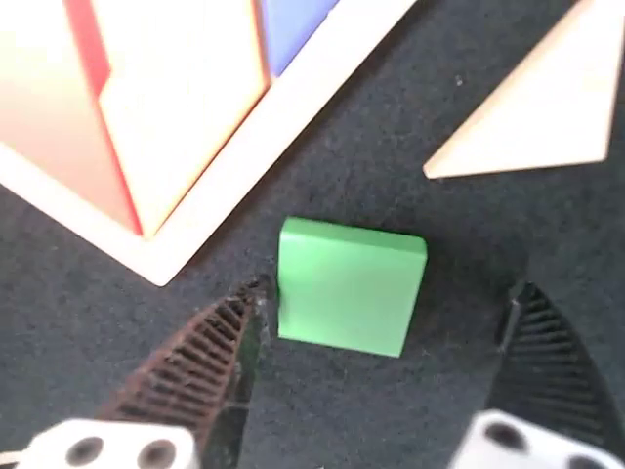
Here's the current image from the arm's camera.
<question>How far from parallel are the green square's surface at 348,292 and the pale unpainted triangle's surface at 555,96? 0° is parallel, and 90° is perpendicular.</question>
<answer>3 degrees</answer>
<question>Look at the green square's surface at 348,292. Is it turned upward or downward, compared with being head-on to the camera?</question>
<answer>Downward</answer>
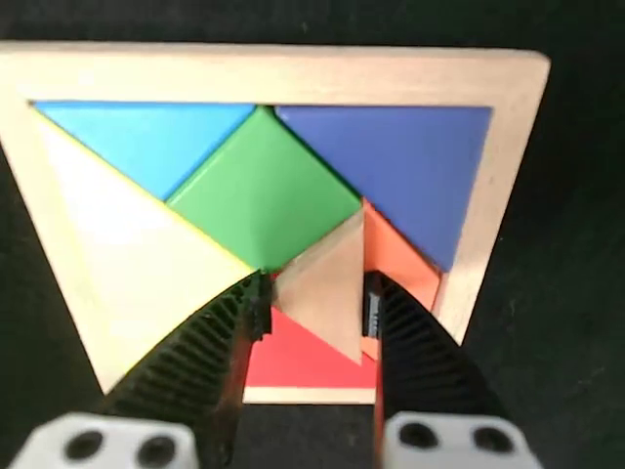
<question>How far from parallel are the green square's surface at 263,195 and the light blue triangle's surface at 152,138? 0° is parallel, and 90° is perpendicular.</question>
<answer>2 degrees</answer>
